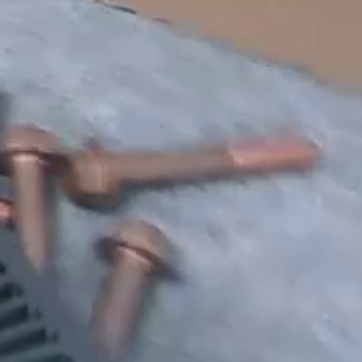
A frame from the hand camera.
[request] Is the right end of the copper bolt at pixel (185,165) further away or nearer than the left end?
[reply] Further away.
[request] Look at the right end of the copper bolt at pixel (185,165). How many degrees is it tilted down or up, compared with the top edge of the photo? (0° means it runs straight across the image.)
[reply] Up by 7°.
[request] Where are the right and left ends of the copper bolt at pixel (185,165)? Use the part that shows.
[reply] (318,148) and (63,181)
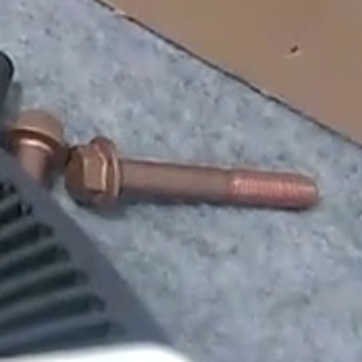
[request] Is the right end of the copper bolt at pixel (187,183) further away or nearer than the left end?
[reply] Further away.
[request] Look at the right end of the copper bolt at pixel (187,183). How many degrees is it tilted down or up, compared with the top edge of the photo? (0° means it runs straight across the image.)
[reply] Down by 5°.
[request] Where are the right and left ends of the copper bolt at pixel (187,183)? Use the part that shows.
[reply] (319,195) and (65,172)
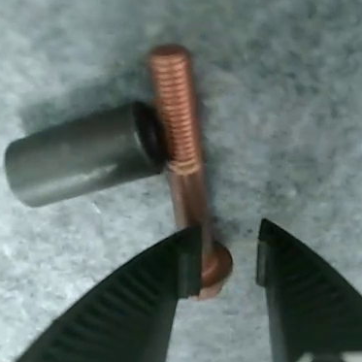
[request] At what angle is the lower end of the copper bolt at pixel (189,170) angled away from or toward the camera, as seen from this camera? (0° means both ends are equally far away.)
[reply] Away from the camera by 42°.
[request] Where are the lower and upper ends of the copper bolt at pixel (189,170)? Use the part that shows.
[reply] (217,295) and (160,45)
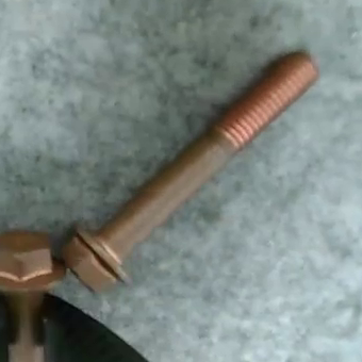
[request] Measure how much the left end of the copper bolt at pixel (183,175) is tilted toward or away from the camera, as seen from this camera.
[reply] Toward the camera by 15°.
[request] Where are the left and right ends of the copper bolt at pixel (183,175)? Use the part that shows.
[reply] (77,275) and (310,56)
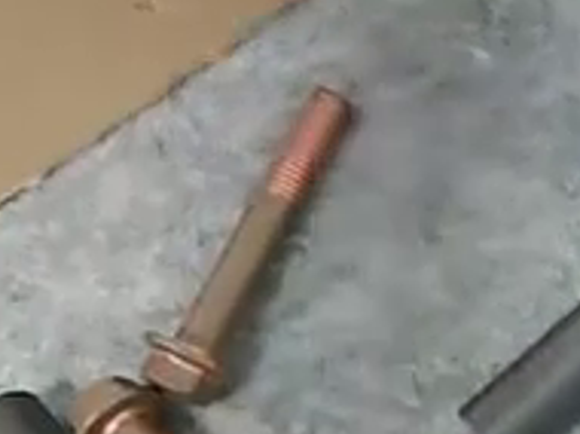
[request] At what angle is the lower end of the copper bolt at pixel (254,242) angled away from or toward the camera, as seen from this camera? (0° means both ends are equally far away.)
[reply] Toward the camera by 12°.
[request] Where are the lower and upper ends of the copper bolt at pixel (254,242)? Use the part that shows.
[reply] (168,392) and (339,93)
